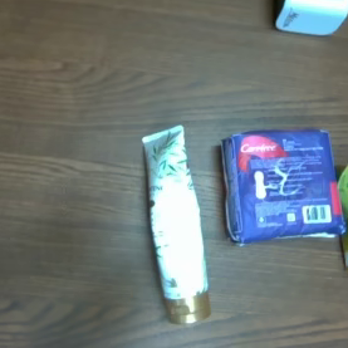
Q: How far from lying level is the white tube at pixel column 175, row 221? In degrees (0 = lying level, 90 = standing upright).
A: 4°
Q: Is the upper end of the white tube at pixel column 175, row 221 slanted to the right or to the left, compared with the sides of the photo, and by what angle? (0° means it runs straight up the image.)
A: left by 9°
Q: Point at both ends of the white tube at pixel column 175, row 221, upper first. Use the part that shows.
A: column 160, row 129 and column 192, row 322
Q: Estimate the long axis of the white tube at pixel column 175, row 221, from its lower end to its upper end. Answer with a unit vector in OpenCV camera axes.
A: [-0.17, -0.98, 0.04]
